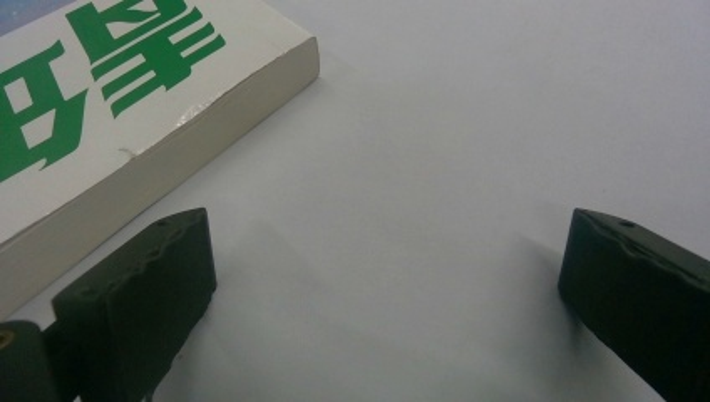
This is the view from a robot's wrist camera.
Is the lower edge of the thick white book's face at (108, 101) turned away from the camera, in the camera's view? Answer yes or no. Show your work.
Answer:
Normal (right, down, forward): (0.00, -0.48, -0.88)
Result: no
